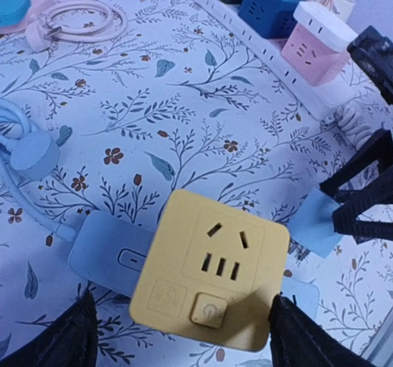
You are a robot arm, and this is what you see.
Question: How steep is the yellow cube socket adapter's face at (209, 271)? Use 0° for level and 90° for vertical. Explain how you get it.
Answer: Normal (right, down, forward): x=0.24, y=-0.42, z=-0.87
Up: x=0.23, y=-0.41, z=-0.88
Result: 1°.

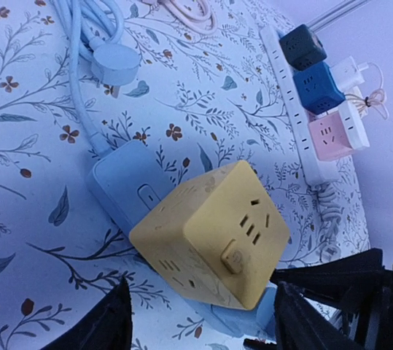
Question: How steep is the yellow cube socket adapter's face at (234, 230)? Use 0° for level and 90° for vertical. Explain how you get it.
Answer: Normal (right, down, forward): x=0.60, y=-0.26, z=-0.76
Up: x=0.60, y=-0.26, z=-0.76
Result: 0°.

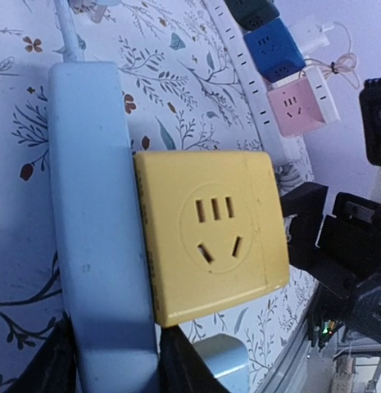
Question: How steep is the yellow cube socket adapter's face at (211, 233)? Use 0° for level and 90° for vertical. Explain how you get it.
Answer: Normal (right, down, forward): x=0.52, y=-0.20, z=-0.83
Up: x=0.79, y=-0.21, z=-0.58
Result: 21°.

